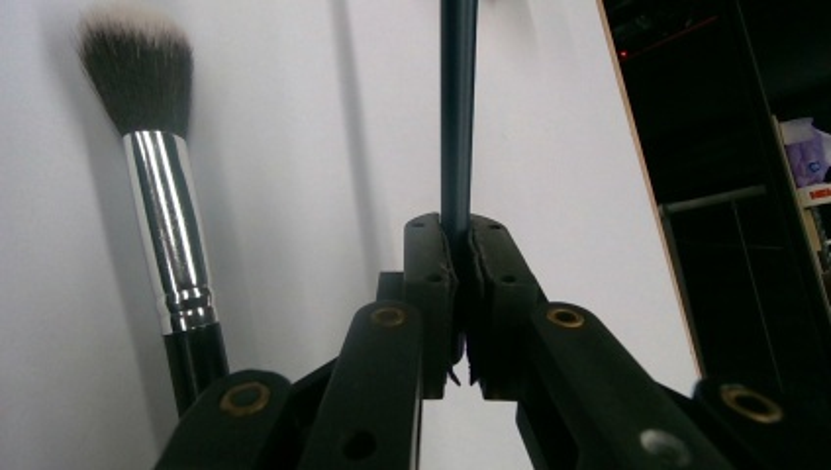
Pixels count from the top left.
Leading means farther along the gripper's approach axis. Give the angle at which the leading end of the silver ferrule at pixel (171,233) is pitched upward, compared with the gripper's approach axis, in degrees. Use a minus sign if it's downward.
67
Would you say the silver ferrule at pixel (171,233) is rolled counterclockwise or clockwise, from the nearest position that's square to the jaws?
counterclockwise
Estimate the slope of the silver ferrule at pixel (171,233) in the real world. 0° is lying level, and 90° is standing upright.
1°
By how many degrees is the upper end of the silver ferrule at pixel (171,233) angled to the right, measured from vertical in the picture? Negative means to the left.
-11
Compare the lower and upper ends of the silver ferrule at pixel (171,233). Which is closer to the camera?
the lower end
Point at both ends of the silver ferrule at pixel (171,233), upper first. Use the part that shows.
(153,132) and (190,330)
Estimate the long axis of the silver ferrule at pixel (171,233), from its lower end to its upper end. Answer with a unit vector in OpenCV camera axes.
(-0.23, -0.97, 0.08)
